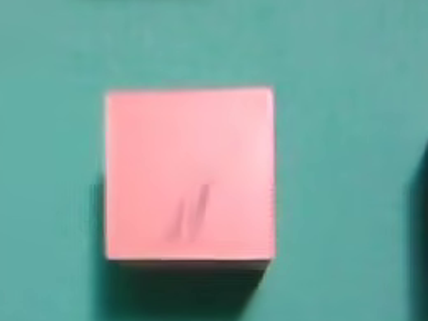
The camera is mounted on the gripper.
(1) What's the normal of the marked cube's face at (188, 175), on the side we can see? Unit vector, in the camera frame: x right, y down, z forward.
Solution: (-0.02, -0.13, -0.99)
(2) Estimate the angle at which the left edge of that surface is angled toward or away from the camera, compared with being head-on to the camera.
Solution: 3 degrees away from the camera
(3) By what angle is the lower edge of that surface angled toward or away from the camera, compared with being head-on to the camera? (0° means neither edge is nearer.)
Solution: 6 degrees toward the camera
